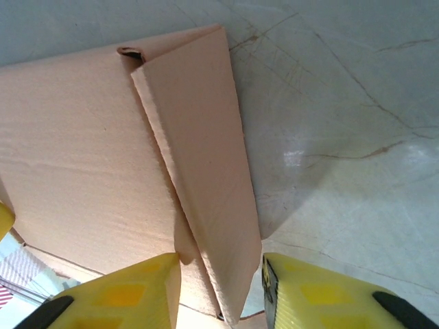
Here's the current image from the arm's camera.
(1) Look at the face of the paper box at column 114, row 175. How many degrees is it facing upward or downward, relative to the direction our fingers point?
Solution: 8 deg downward.
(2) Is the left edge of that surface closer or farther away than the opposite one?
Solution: Farther away.
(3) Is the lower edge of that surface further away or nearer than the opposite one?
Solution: Further away.
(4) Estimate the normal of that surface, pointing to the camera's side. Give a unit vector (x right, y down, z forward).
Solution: x=-0.46, y=0.50, z=-0.73
